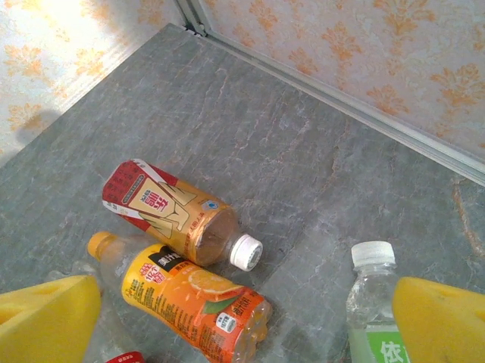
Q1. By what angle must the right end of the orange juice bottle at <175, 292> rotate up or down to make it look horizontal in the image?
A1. Turn it up by 32 degrees

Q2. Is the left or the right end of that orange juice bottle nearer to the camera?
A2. Right

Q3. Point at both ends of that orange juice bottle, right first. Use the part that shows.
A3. <261, 345> and <91, 238>

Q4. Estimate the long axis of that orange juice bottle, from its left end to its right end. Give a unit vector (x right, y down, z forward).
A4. (0.83, 0.27, -0.49)

